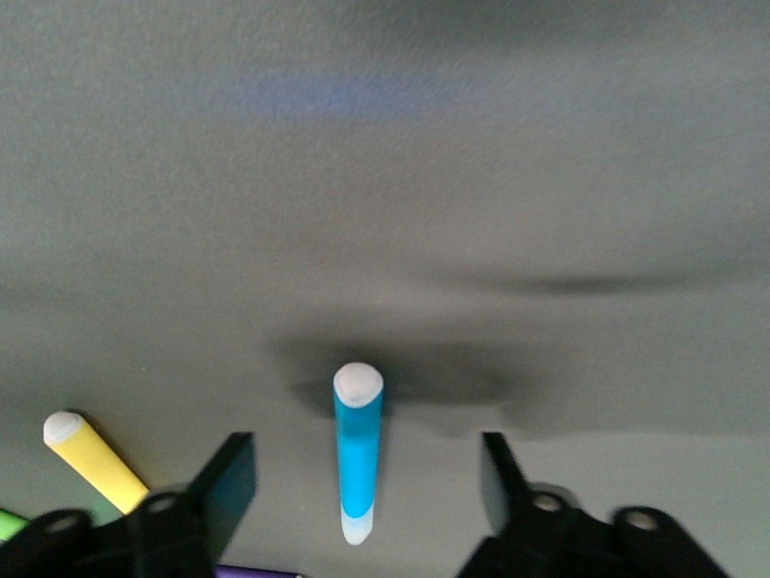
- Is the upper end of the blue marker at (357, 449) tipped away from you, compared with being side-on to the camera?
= no
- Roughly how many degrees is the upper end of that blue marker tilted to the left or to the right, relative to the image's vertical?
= 1° to the right
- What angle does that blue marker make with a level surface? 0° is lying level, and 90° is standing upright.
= 1°
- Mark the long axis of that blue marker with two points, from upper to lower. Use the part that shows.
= (360, 363) and (355, 544)
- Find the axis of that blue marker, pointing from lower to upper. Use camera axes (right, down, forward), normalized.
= (0.05, -0.74, -0.67)
